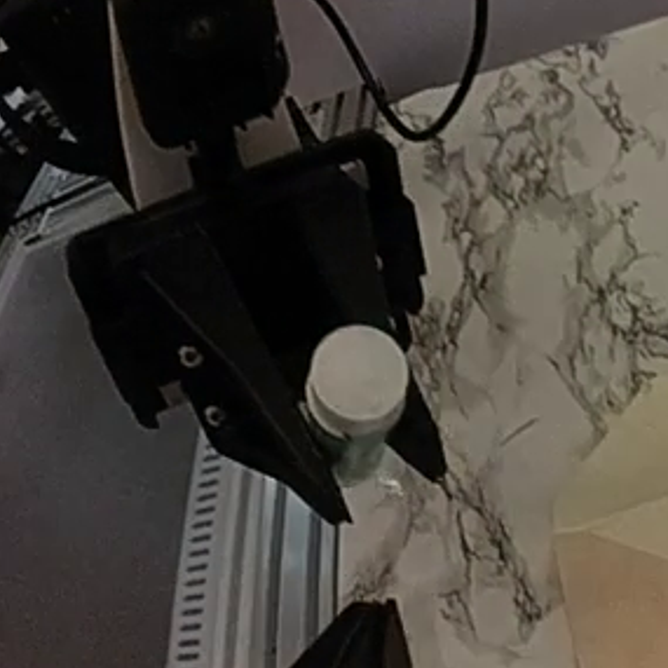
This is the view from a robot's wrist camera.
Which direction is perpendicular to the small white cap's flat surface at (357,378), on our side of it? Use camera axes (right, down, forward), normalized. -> x=-0.12, y=-0.30, z=-0.95
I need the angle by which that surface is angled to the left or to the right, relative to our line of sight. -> left by 5°
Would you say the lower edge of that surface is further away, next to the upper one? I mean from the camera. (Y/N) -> N
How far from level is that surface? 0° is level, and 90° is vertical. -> 33°
